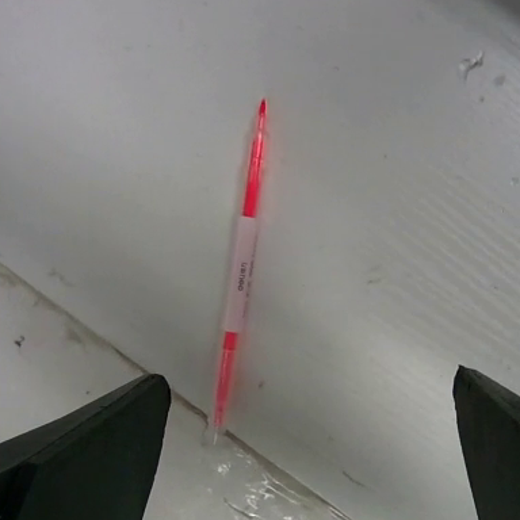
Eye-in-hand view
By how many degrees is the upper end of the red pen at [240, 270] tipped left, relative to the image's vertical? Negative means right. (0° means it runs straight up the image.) -8
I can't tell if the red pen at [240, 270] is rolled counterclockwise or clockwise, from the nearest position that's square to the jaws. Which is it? Clockwise.
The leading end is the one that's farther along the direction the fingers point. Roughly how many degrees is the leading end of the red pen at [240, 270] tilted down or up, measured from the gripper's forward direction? Up by 52 degrees.
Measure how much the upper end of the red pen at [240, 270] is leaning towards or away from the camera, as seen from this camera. Towards by 10 degrees.
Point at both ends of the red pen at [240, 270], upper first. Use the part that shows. [265, 99] and [217, 436]
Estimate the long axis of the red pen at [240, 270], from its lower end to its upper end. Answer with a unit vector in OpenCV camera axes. x=0.15, y=-0.98, z=-0.14
